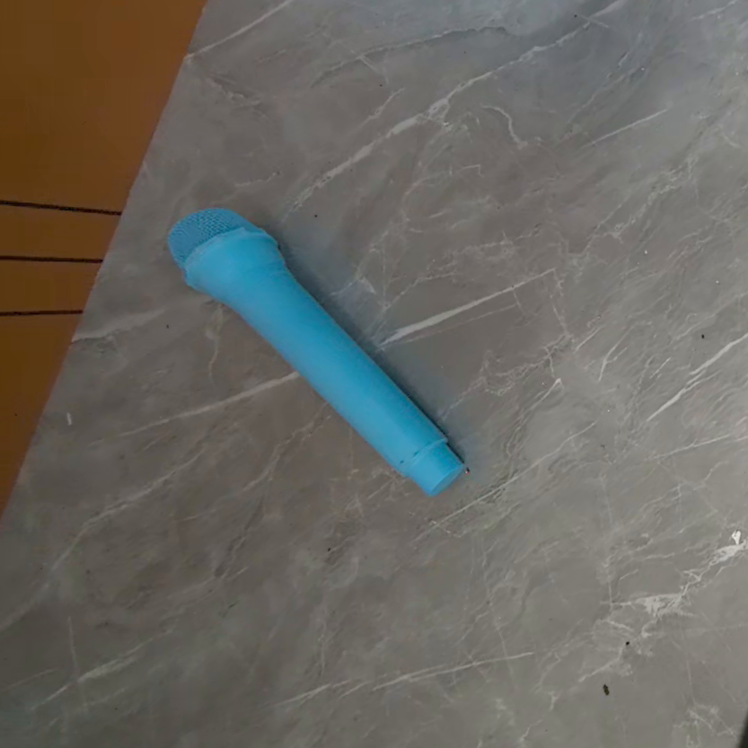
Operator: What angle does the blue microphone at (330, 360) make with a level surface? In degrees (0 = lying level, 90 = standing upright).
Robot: 3 degrees
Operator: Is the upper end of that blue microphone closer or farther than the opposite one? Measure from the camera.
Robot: farther
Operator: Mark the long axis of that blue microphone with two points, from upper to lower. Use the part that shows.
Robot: (188, 215) and (450, 483)
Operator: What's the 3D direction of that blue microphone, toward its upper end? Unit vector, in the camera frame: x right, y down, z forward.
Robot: [-0.60, -0.70, 0.38]
